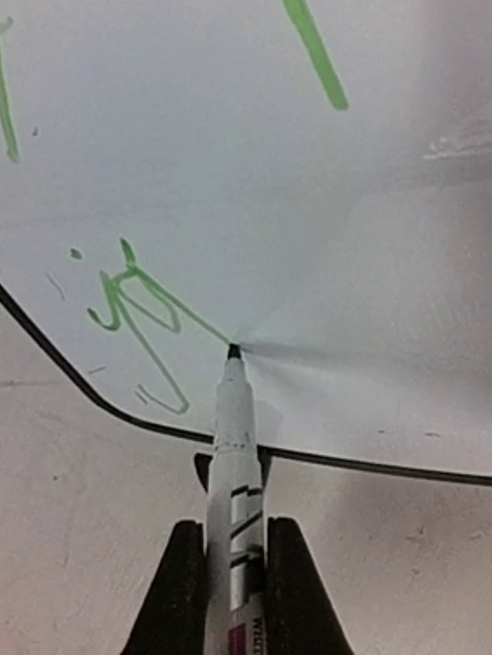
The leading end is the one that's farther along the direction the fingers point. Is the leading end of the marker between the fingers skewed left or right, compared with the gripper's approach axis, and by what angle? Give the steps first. Ends: upper (234, 344); lower (236, 654)
Axis, lower to upper (right, down, forward): (-0.02, -0.54, 0.84)
Fingers: (-0.01, -0.57, 0.82)
Result: 0 deg
